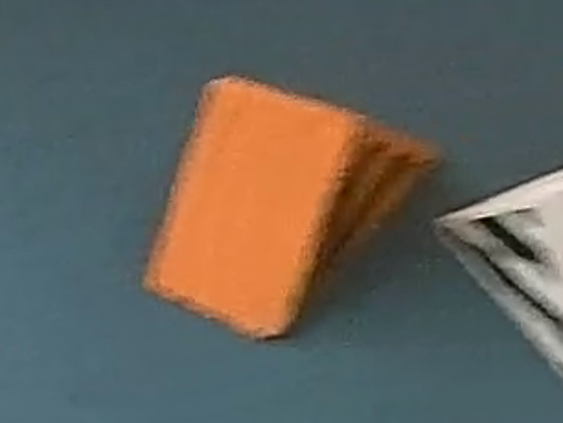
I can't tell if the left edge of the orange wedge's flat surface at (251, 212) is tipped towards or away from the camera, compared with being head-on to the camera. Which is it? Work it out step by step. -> Normal (right, down, forward): (-0.49, -0.10, -0.87)
Result: Away
